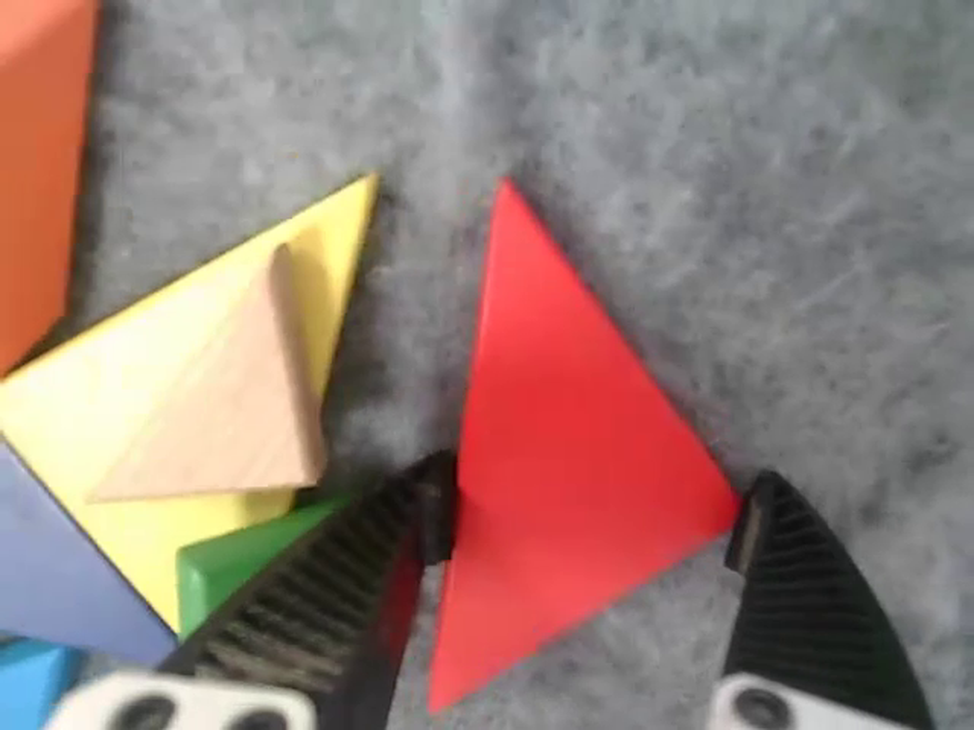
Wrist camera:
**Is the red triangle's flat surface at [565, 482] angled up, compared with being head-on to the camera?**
No

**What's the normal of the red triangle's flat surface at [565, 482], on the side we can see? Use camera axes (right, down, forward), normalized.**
x=0.01, y=0.31, z=-0.95

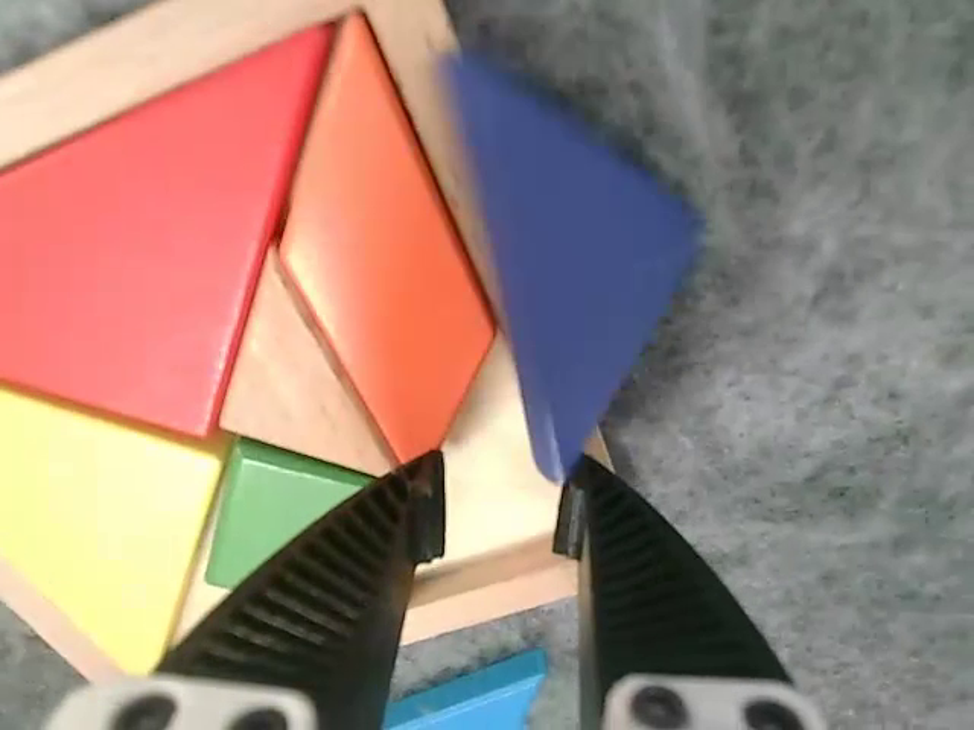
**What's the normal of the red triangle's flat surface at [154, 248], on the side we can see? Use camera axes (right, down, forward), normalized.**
x=0.03, y=0.50, z=-0.87

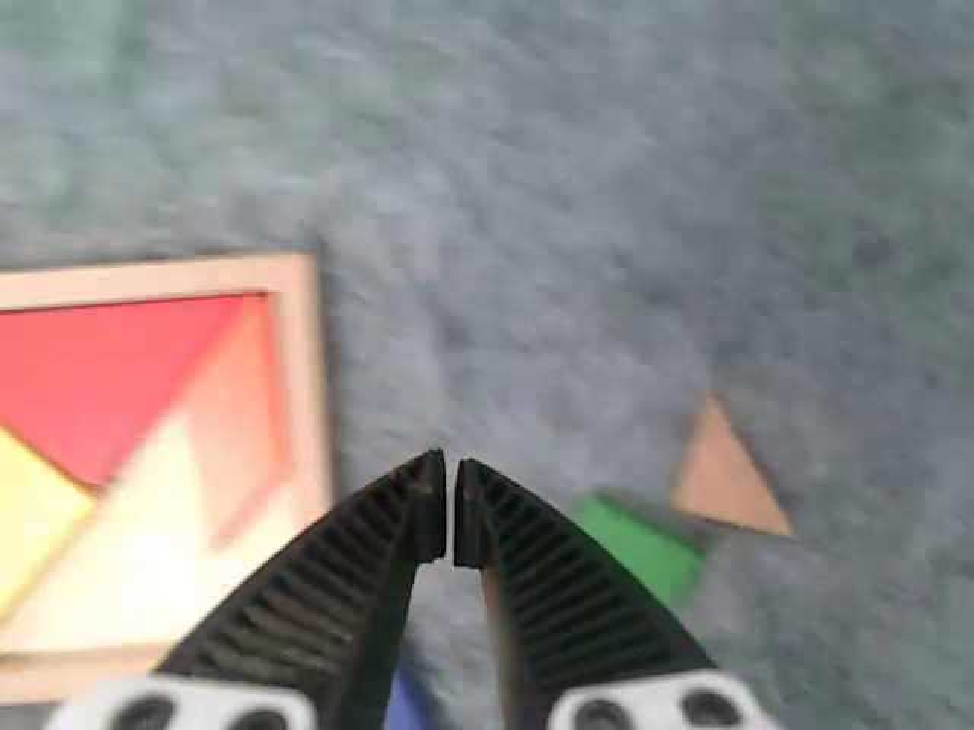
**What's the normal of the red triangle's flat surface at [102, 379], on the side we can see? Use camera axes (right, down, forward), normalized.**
x=0.08, y=0.13, z=-0.99

